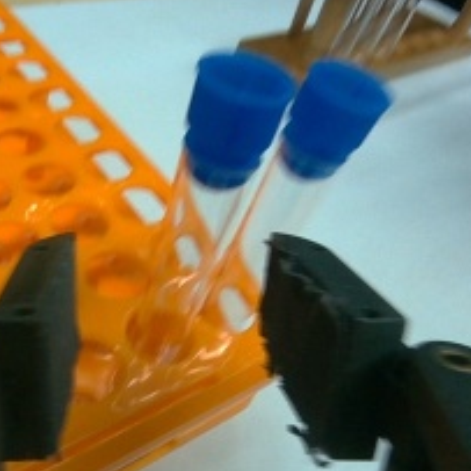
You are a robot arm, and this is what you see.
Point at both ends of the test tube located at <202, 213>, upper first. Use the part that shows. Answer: <256, 56> and <152, 359>
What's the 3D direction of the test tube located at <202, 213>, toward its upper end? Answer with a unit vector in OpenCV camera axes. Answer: x=0.28, y=-0.64, z=-0.72
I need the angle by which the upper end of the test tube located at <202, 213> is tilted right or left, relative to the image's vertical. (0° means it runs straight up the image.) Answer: Right by 19 degrees.
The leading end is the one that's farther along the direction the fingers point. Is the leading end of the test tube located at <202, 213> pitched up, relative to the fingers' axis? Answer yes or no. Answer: No.
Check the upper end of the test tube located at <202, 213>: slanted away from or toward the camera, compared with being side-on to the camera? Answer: Toward the camera.
